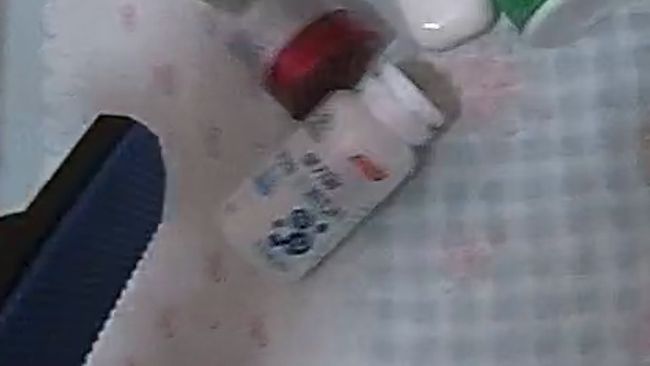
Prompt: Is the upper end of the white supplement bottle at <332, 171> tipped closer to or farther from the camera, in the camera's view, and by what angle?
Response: closer to the camera by 7 deg

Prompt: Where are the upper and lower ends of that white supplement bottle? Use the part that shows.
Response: <415, 83> and <247, 258>

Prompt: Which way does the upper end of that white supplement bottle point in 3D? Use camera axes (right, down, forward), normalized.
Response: (0.68, -0.72, -0.13)

